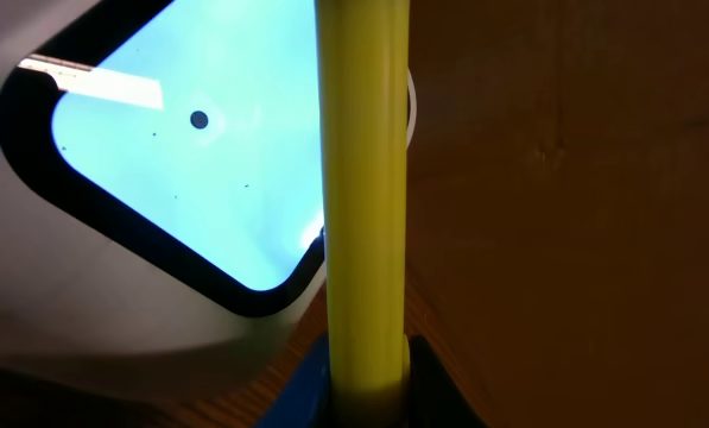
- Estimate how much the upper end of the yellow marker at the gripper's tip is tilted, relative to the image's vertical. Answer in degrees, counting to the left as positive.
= 0
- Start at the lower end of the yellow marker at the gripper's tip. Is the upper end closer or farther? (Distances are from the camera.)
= Closer
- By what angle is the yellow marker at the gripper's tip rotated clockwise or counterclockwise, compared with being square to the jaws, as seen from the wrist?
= 0 degrees
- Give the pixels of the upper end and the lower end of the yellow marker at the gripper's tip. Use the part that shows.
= (364, 0) and (367, 426)
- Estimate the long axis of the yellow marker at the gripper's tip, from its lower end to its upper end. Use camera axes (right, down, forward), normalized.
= x=-0.02, y=-0.97, z=-0.26
